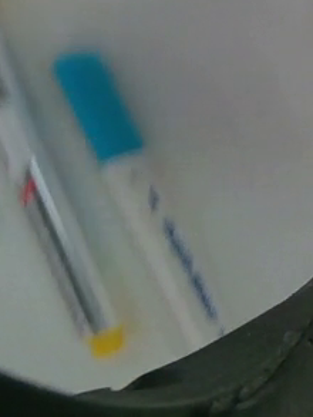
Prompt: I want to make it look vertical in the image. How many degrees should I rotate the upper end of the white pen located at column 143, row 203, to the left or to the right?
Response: turn it right by 26°

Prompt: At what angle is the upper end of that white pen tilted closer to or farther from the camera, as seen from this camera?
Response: closer by 7°

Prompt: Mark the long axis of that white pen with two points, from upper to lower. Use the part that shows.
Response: column 72, row 53 and column 209, row 342

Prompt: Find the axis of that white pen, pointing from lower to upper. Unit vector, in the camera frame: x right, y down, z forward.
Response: [-0.39, -0.91, -0.13]

